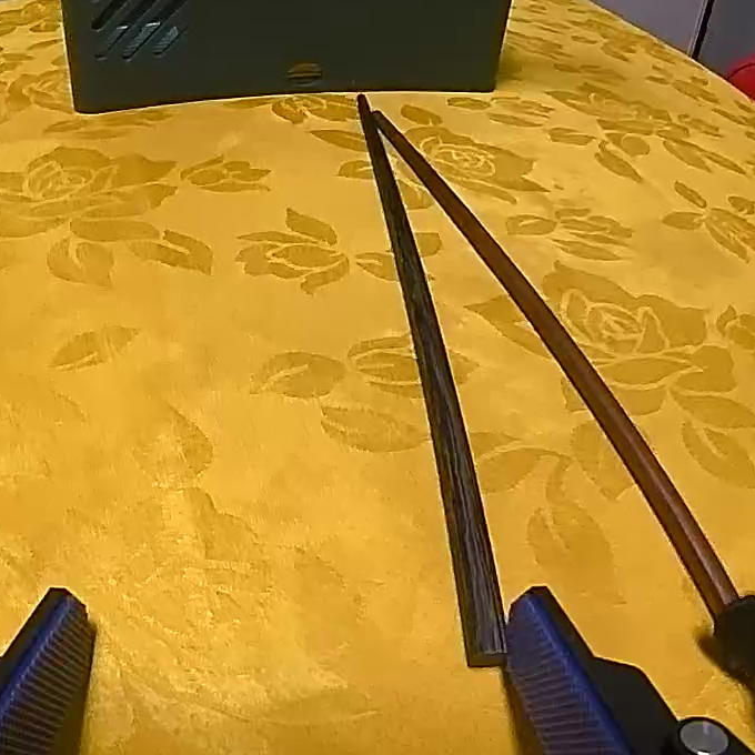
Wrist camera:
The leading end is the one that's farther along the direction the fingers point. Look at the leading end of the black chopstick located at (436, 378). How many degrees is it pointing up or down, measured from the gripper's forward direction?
34 degrees up
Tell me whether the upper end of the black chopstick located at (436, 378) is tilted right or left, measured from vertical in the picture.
Left
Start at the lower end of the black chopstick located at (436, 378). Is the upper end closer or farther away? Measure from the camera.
Farther away
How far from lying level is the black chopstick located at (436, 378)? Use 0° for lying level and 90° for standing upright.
0 degrees
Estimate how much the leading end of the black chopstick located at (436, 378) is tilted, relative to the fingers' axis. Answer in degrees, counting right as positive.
-1
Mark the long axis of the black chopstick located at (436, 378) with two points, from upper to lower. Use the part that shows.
(362, 95) and (491, 666)
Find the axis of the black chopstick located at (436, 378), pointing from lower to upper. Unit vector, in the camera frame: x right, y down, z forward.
(-0.10, -0.71, 0.69)
